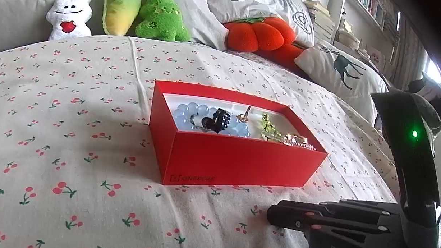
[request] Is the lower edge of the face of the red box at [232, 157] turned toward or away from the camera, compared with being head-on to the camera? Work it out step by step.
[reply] Normal (right, down, forward): x=0.35, y=0.55, z=-0.76
Result: Away.
